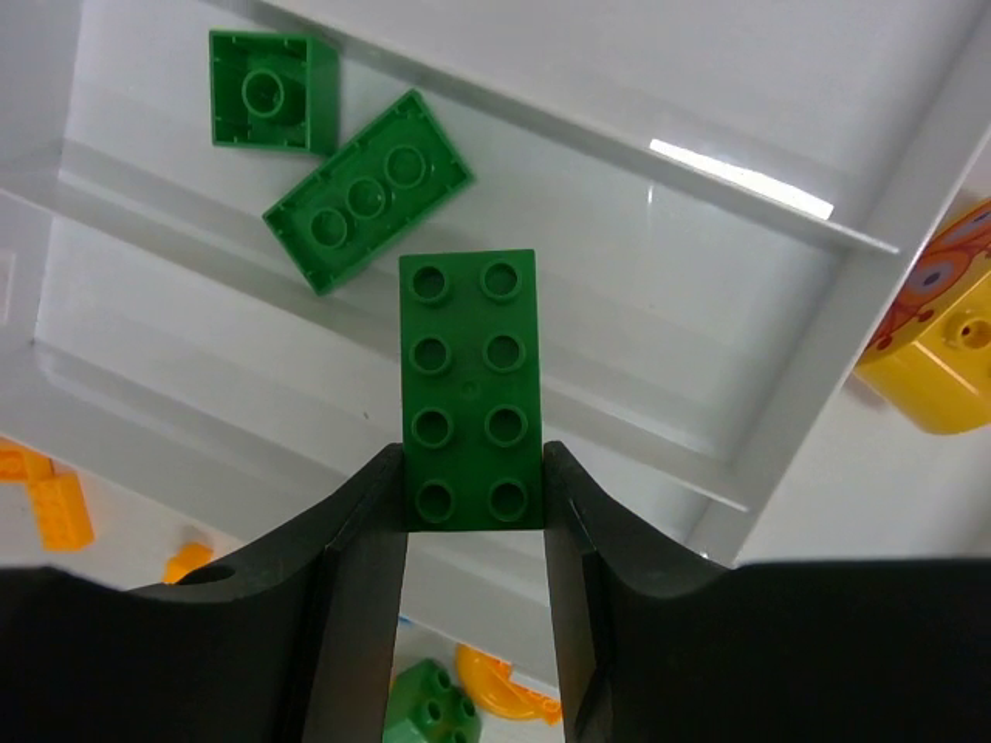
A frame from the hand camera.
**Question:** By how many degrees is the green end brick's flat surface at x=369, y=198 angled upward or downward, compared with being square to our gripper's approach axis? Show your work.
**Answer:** Normal (right, down, forward): x=-0.14, y=0.30, z=-0.94
Fingers: x=0.00, y=-0.76, z=0.65
Result: 32° upward.

